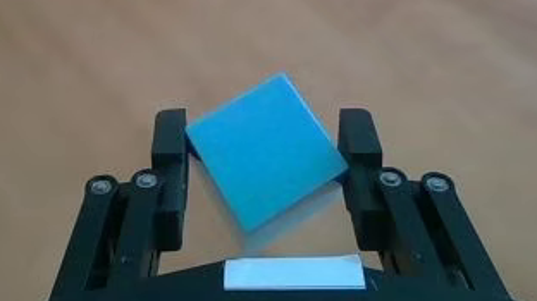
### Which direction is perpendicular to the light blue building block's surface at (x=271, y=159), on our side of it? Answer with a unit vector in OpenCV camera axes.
x=-0.02, y=-0.35, z=-0.94

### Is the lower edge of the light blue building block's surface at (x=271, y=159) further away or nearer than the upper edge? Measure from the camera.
Nearer

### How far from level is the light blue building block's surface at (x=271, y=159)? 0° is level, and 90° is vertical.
6 deg

